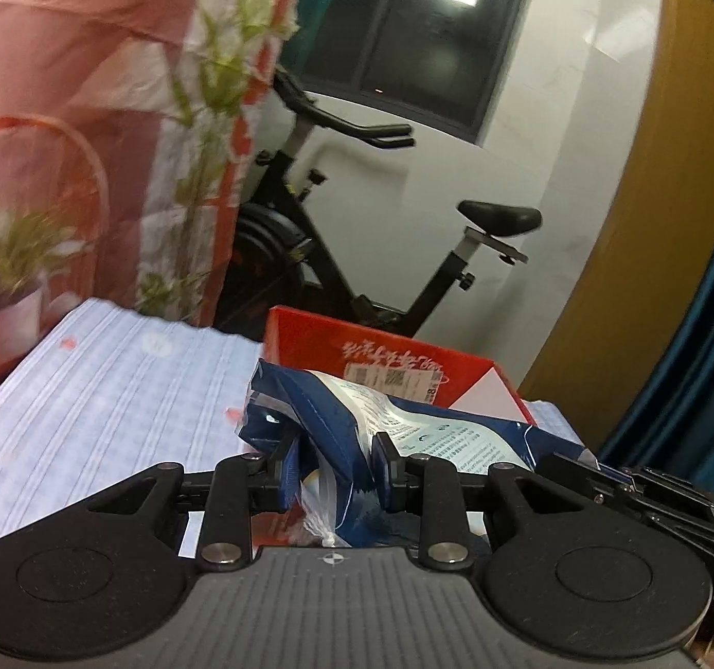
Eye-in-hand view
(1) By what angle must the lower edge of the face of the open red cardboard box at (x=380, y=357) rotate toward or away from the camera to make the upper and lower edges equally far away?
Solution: turn it toward the camera by 30 deg
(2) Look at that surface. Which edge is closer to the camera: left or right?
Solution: left
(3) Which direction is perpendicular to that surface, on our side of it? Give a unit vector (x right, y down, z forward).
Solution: [0.12, 0.45, -0.89]
